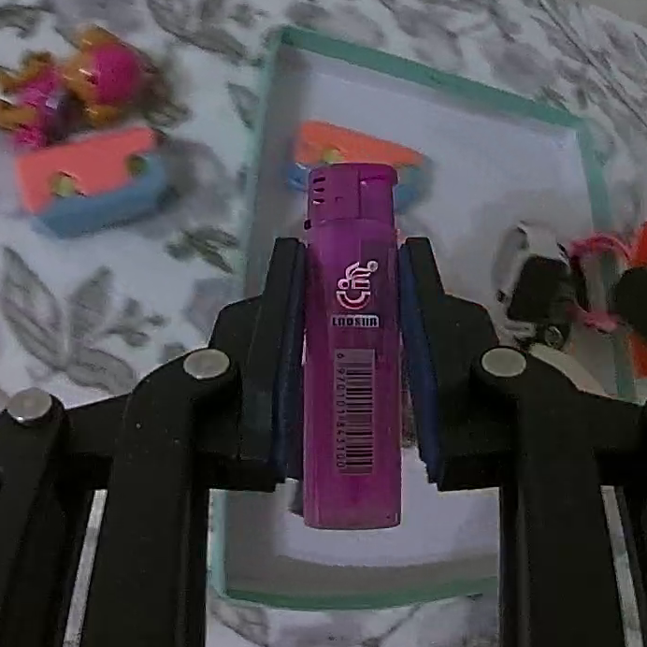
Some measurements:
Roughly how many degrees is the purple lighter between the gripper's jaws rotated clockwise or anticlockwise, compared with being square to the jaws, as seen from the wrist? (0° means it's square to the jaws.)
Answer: 2 degrees clockwise
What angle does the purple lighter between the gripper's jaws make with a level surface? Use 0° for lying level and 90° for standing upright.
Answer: 10 degrees
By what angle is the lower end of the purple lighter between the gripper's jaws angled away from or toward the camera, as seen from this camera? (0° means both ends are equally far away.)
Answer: 2 degrees toward
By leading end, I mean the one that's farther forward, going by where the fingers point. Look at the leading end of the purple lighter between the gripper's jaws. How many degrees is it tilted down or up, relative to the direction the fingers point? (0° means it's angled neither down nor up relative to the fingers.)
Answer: 49 degrees up
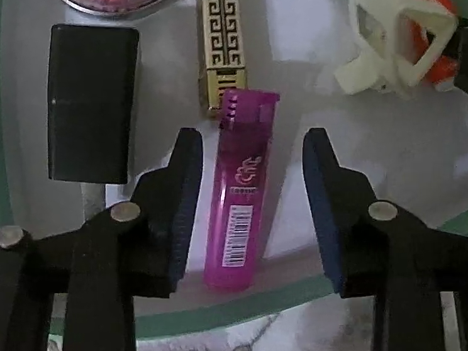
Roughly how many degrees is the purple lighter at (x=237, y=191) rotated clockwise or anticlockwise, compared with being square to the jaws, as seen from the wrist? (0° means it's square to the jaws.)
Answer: 6 degrees clockwise
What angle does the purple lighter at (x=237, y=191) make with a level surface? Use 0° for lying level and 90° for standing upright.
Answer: 21 degrees
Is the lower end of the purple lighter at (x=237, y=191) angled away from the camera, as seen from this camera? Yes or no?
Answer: yes
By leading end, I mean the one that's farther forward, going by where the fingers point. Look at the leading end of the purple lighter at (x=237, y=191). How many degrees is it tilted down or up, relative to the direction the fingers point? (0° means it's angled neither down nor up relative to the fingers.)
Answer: 75 degrees up
